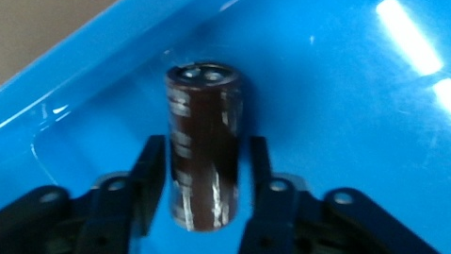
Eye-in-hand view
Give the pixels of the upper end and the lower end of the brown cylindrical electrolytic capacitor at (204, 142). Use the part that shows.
(200, 62) and (208, 230)
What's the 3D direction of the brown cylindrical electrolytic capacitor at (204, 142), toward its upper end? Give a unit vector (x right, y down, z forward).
(-0.03, -0.89, -0.46)
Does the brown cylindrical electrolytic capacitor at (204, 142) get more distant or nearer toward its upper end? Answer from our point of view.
nearer
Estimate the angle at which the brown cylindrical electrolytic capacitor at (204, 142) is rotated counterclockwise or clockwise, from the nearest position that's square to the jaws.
0 deg
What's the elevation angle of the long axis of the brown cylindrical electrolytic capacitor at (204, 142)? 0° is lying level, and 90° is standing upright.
1 deg
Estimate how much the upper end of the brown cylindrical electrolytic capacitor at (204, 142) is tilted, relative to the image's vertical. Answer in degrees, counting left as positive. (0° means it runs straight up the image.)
2
